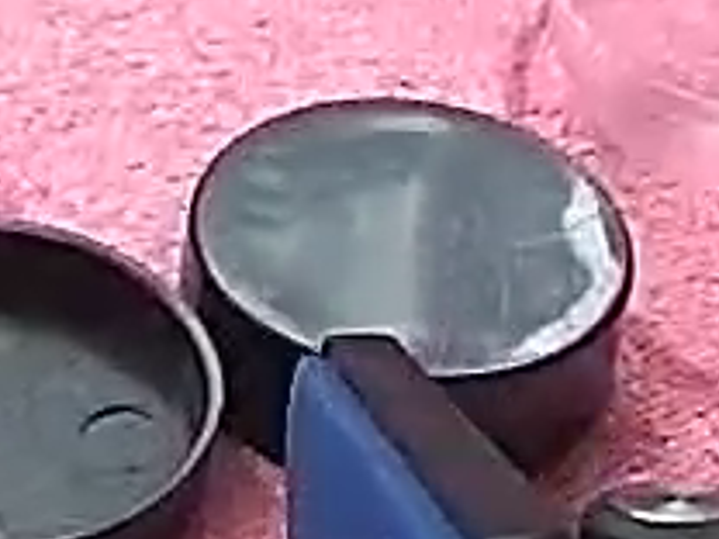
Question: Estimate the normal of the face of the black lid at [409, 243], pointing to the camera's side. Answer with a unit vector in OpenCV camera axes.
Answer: (0.12, -0.76, -0.64)

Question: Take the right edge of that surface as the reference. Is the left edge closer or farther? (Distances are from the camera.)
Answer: Closer.

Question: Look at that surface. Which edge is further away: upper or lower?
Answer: The upper edge.

